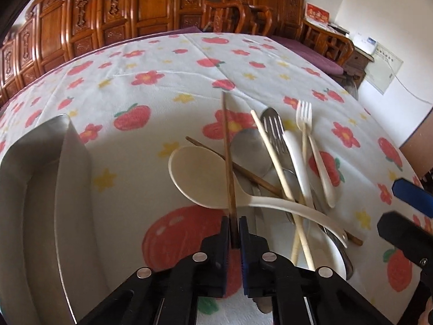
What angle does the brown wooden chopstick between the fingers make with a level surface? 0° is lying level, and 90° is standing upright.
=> 8°
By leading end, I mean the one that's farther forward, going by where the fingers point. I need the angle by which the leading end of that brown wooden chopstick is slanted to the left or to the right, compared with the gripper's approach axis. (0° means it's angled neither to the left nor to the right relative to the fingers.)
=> 5° left
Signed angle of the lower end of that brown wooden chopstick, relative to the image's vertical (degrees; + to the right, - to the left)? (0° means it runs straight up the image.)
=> 5
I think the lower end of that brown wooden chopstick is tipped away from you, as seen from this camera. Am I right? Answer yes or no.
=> No
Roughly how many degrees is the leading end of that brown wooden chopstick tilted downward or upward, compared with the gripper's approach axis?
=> 35° up
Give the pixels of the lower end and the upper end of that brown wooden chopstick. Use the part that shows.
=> (236,248) and (222,91)
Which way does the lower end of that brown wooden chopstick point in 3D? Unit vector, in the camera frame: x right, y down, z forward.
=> (0.02, 0.71, -0.71)
